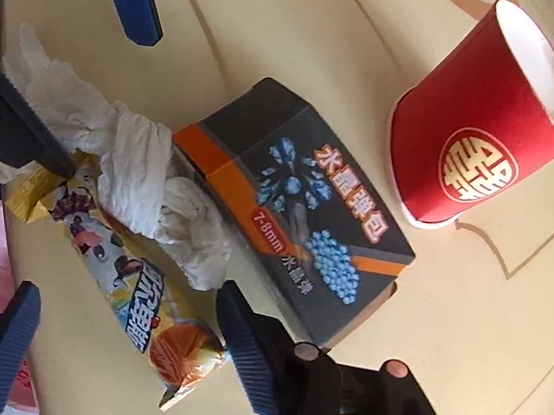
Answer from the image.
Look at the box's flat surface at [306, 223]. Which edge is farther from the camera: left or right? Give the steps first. Normal (right, down, forward): [0.23, -0.19, -0.95]
Result: right
